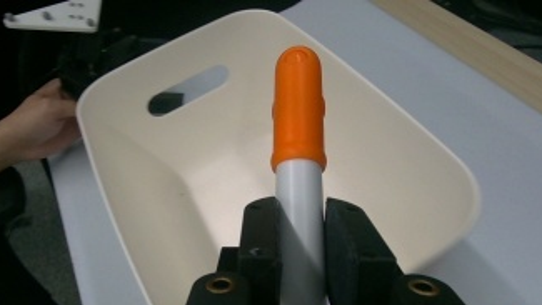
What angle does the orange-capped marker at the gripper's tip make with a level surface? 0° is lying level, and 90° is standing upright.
13 degrees
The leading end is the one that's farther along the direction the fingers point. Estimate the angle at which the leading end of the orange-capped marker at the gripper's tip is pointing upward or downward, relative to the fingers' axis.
52 degrees upward
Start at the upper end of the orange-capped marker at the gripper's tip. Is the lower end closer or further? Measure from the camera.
Closer
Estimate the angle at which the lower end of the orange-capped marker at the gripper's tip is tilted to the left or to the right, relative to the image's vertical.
0 degrees
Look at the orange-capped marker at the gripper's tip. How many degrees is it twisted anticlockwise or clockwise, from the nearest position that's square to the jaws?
2 degrees clockwise
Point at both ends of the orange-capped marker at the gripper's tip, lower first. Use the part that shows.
<299, 171> and <299, 47>
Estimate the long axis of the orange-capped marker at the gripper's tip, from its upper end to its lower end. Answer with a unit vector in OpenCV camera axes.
(-0.03, 0.89, -0.46)
